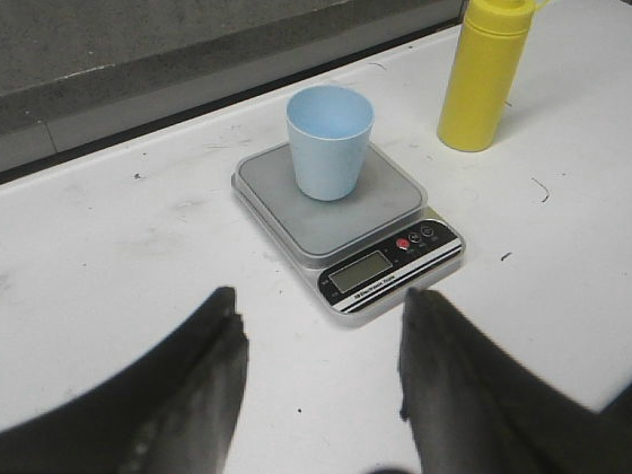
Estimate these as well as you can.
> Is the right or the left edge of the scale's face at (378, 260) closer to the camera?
Left
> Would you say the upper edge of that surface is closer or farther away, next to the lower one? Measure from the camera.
Farther away
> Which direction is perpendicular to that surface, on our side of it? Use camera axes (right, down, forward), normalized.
(0.09, -0.60, -0.80)
